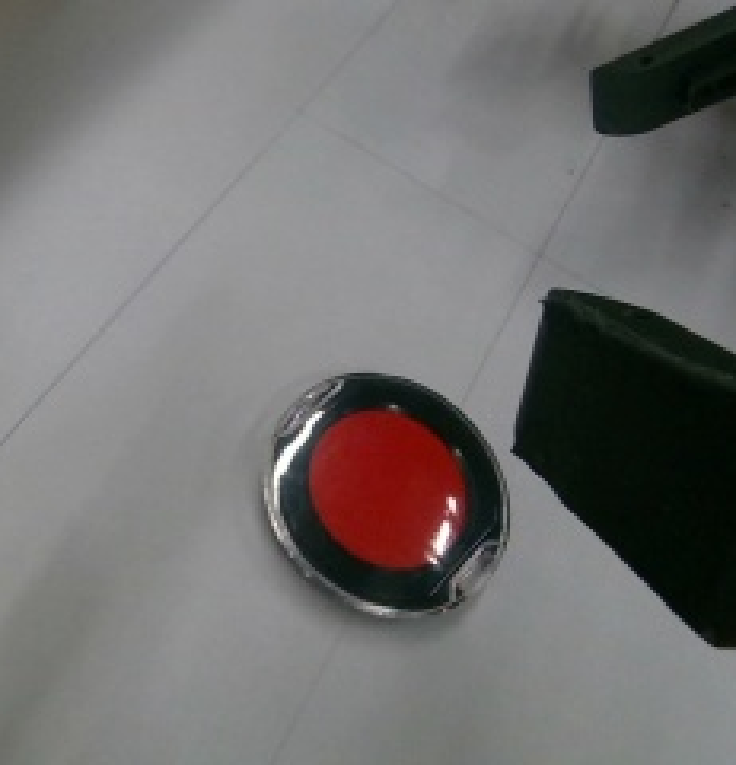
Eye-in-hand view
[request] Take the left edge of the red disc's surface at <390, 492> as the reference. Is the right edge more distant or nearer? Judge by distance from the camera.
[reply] More distant.
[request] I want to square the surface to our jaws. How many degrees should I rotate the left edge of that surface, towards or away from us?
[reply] Turn it away from us by 7°.
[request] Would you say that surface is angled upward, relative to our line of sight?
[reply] Yes.
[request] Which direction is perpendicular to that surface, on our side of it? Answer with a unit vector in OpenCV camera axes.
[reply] x=0.36, y=-0.42, z=-0.83
